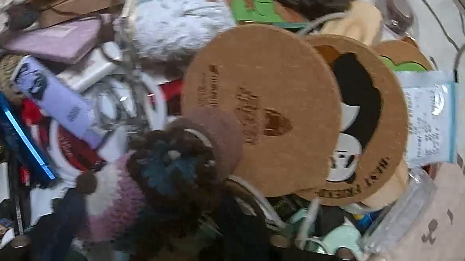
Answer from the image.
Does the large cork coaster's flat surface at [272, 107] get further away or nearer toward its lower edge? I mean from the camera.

further away

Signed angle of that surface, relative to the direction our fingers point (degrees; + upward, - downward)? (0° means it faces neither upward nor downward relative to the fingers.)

-4

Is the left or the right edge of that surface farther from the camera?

left

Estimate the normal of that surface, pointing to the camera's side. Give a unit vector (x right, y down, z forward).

(-0.39, 0.24, -0.89)

